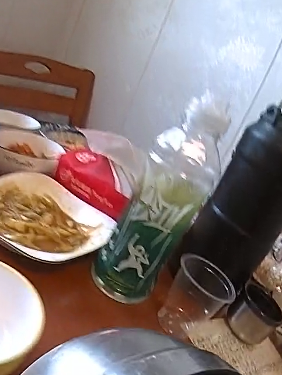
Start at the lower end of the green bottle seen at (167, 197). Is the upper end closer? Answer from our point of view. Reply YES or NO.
YES
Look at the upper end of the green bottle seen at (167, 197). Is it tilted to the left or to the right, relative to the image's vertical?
Right.
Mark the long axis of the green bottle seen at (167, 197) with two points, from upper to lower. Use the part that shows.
(217, 97) and (111, 298)
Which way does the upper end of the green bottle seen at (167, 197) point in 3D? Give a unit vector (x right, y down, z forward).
[0.44, -0.87, -0.24]
